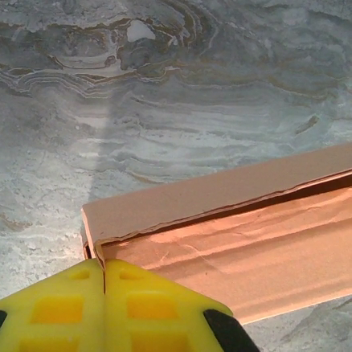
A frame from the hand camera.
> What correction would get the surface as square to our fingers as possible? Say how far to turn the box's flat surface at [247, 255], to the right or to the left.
Turn it 8° left
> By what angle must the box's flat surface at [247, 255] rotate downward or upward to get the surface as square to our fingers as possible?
Turn it 37° down
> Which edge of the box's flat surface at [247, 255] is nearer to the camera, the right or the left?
Left
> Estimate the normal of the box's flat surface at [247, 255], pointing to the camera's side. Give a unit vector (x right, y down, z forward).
(0.32, -0.14, -0.94)
